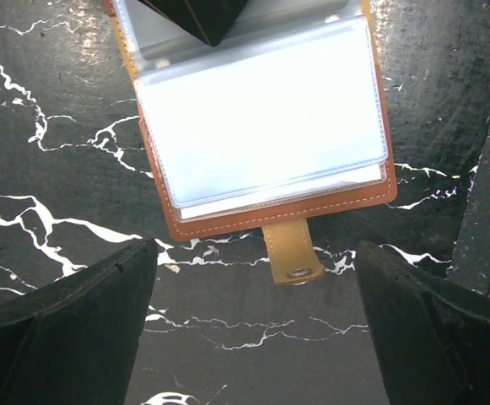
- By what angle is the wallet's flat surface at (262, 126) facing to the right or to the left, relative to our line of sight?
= To the left by 3 deg.
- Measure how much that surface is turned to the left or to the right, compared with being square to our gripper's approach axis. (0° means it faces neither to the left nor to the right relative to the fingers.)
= To the left by 4 deg.
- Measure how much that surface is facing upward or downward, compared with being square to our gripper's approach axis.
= Upward by 36 deg.
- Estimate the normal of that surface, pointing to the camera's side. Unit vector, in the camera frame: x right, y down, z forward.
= x=-0.10, y=0.24, z=-0.97
